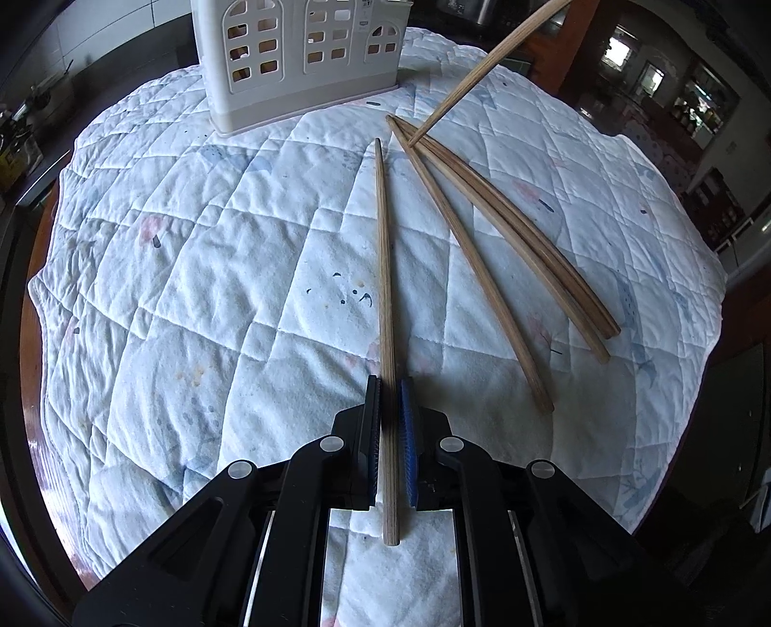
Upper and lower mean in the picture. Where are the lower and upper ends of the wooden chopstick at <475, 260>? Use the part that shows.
<547, 413> and <384, 117>

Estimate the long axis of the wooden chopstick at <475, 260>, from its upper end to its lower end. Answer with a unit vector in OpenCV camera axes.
(0.34, 0.88, -0.34)

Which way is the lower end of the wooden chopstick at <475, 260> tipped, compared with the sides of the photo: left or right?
Right

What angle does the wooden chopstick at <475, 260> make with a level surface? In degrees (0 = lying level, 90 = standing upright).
1 deg

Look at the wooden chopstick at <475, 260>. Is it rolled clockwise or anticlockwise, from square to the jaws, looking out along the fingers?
Anticlockwise

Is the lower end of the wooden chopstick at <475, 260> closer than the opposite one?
Yes

